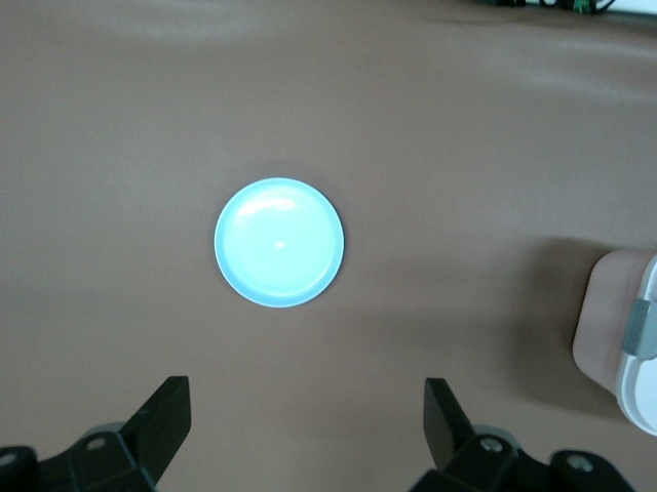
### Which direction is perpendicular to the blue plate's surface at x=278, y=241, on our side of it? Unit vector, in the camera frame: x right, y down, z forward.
[-0.01, 0.06, -1.00]

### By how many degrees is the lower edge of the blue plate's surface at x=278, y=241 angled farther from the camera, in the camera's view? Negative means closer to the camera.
3

